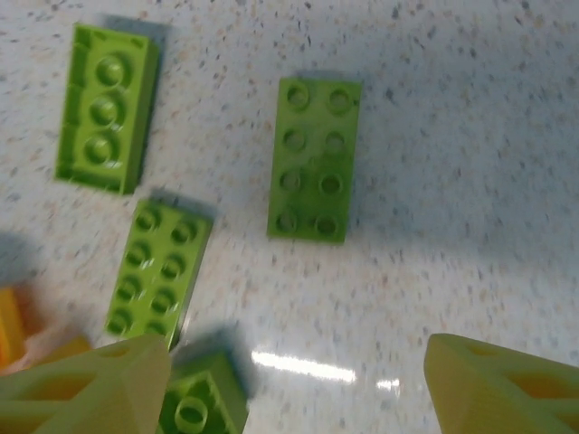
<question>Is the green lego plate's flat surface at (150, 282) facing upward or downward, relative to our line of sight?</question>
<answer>Down</answer>
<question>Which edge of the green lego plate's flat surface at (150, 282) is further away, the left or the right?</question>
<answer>Left</answer>
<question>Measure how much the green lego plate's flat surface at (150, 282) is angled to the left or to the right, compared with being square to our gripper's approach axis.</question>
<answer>Left by 4 degrees</answer>
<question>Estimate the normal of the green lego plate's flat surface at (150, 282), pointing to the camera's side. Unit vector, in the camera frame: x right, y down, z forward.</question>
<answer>[-0.07, 0.12, -0.99]</answer>
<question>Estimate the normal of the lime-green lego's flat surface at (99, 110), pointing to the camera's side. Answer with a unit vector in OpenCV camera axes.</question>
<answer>[-0.03, 0.15, -0.99]</answer>
